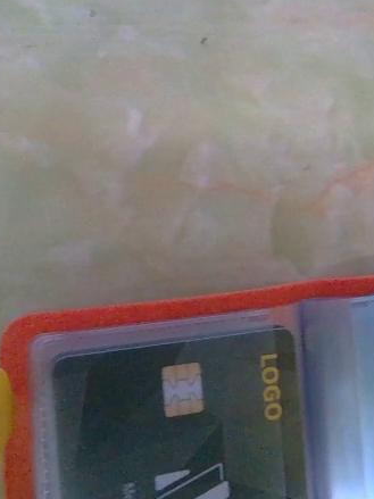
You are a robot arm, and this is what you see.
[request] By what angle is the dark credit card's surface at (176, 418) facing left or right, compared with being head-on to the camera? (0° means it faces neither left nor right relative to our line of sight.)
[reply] 8° right
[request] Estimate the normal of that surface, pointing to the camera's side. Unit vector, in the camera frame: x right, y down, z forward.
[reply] x=0.15, y=-0.03, z=-0.99
